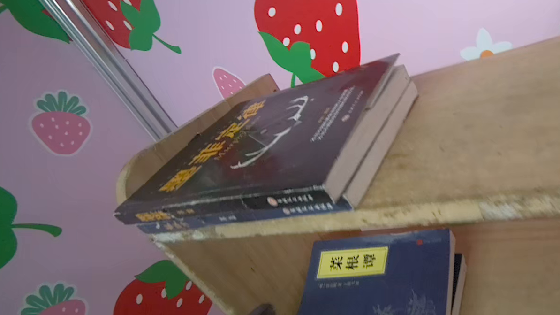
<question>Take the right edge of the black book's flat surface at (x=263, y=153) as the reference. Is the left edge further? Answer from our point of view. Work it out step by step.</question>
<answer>Normal (right, down, forward): [-0.57, -0.72, -0.39]
Result: Yep</answer>
